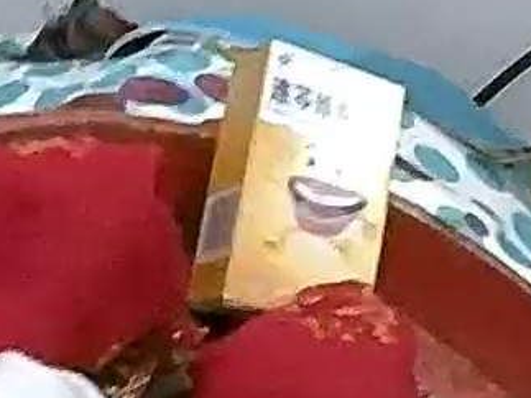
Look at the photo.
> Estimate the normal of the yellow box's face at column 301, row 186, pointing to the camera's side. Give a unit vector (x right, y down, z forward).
(0.42, -0.16, -0.89)
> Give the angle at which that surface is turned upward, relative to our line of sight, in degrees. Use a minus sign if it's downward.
11
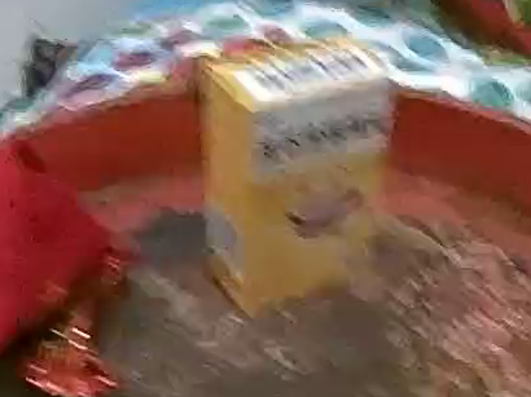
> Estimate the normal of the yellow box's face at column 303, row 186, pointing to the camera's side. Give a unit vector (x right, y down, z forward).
(0.43, 0.56, -0.71)
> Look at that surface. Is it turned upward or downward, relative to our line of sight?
down
